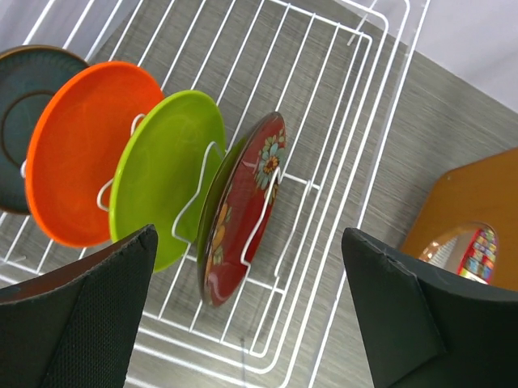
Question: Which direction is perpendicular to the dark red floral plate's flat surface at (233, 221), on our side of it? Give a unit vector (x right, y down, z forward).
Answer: [0.91, 0.26, -0.31]

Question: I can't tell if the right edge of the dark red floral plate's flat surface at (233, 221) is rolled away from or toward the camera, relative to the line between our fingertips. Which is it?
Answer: Away from the camera

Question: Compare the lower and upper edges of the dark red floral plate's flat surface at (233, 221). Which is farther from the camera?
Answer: The lower edge

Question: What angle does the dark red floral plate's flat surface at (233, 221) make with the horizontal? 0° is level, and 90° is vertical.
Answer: 69 degrees

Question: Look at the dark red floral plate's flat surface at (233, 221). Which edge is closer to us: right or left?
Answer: The left edge

